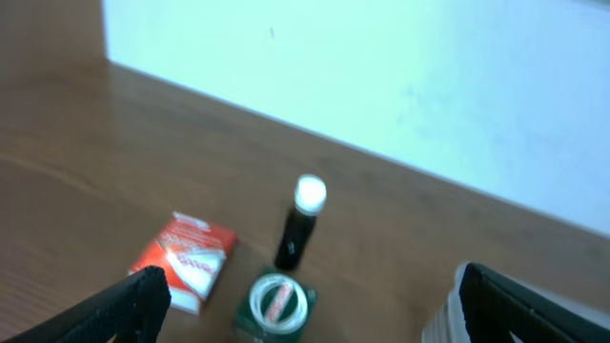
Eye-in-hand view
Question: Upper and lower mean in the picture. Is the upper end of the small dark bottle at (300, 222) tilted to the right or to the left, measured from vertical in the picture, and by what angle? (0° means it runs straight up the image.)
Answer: 19 degrees right

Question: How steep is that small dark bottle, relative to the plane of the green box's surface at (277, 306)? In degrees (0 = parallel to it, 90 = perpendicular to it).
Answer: 77 degrees

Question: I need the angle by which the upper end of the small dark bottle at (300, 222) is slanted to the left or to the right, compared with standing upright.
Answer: 1 degree left

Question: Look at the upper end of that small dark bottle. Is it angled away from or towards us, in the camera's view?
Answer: towards

